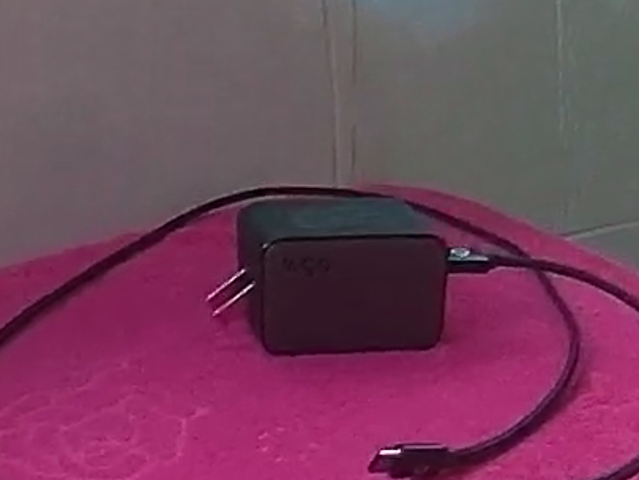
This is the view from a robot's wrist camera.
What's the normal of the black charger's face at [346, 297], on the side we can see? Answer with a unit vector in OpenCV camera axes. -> [0.26, 0.28, -0.92]
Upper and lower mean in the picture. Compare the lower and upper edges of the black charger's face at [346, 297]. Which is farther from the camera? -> The lower edge
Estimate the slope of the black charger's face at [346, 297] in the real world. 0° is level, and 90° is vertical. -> 86 degrees
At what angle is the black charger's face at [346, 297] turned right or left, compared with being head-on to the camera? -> 17 degrees right
